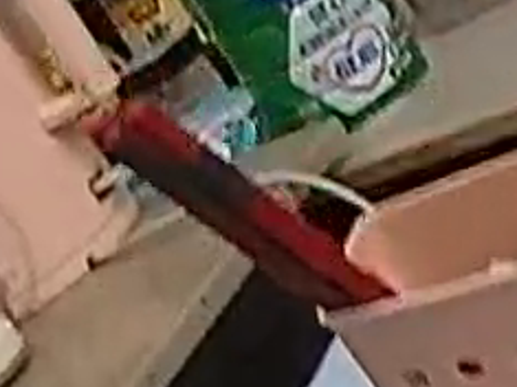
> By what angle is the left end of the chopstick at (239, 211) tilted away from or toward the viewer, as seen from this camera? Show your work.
Ends: left (103, 105); right (377, 314)
Axis, right to left (right, down, forward): [-0.77, -0.58, -0.28]
Result: 16 degrees toward the viewer
